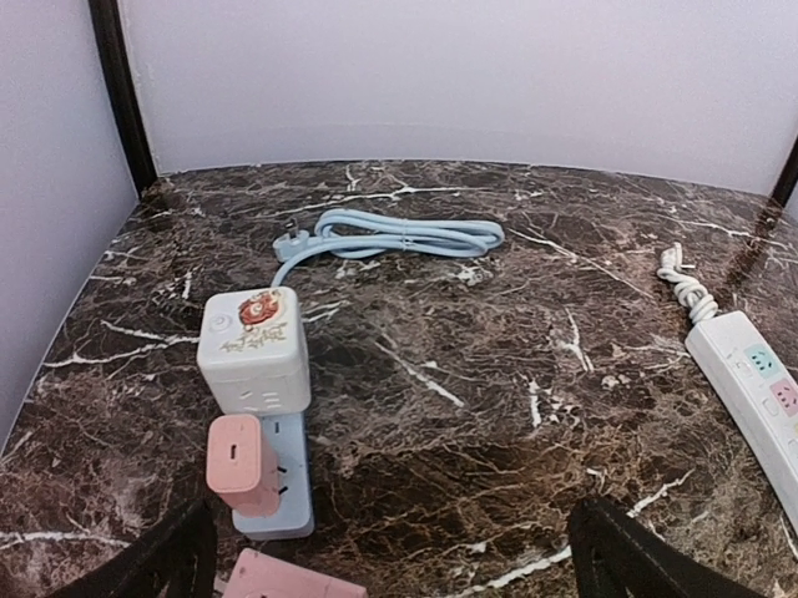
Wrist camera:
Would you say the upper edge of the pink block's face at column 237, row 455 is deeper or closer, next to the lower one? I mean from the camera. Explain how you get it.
Normal (right, down, forward): x=0.03, y=-0.70, z=-0.71
Result: deeper
